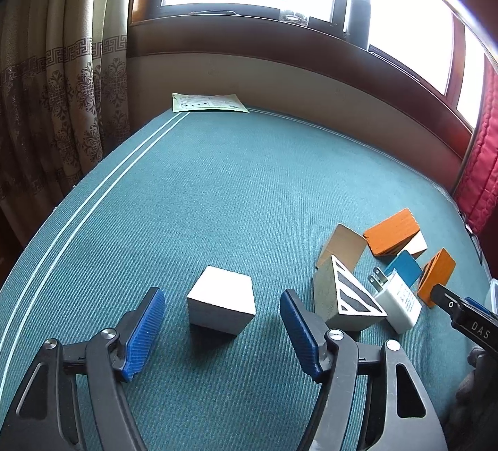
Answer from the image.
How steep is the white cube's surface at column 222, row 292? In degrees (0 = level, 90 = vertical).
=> 19 deg
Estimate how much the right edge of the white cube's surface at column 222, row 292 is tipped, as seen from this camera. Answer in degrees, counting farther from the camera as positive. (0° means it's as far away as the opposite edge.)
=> 10
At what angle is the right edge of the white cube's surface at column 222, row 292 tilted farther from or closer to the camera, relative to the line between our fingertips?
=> farther by 6 deg
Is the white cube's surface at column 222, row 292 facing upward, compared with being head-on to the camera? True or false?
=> true
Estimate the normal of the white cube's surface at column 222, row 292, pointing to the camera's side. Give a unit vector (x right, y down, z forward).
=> (0.19, -0.87, -0.46)
